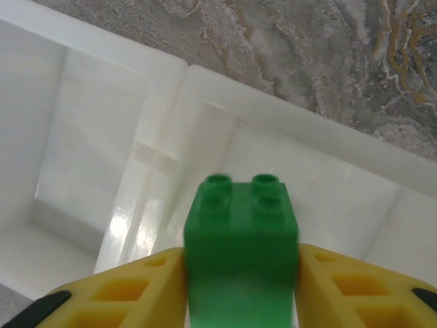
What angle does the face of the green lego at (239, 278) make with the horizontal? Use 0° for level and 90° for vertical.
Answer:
12 degrees
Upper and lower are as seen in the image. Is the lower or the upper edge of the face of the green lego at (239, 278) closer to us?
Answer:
The upper edge
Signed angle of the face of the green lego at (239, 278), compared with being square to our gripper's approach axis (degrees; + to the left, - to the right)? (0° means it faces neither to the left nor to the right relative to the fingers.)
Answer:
1
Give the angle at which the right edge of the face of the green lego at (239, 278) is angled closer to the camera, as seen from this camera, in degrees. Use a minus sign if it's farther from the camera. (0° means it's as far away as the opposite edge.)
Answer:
1
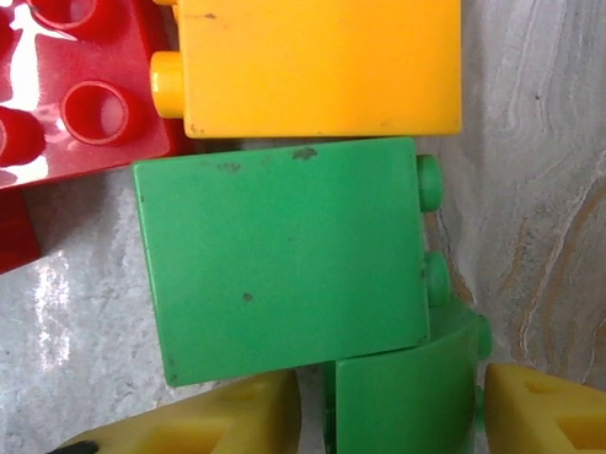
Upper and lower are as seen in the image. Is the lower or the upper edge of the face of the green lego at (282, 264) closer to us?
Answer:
The upper edge
